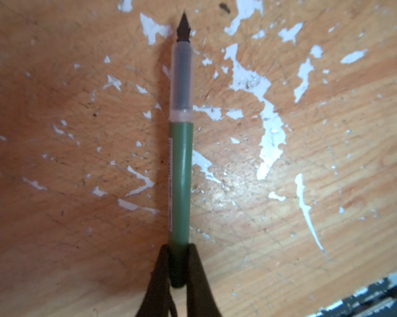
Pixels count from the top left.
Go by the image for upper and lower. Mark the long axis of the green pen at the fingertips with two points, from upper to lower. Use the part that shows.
180,12 and 179,287
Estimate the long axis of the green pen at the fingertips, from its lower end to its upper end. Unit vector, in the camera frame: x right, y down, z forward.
x=0.01, y=-0.99, z=-0.11
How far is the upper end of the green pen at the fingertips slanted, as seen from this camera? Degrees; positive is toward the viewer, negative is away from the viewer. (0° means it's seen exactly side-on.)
7
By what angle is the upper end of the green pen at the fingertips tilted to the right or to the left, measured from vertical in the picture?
0 degrees
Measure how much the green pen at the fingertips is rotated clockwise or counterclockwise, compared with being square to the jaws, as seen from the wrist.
0 degrees
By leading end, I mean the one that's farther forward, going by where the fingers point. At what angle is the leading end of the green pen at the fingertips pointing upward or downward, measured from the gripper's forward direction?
Up by 68 degrees
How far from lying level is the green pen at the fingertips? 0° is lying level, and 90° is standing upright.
2 degrees
